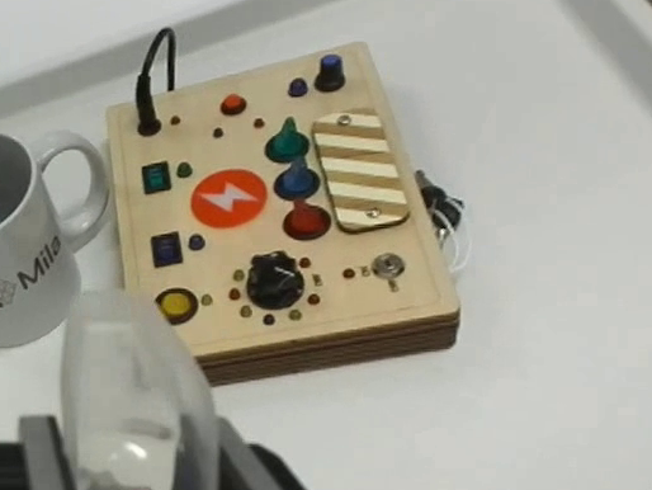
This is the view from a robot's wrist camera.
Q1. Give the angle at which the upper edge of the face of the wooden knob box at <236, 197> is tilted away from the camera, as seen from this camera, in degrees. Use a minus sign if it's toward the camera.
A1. 42

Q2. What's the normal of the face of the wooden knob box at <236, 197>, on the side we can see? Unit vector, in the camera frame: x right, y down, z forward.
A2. (-0.05, -0.63, -0.77)

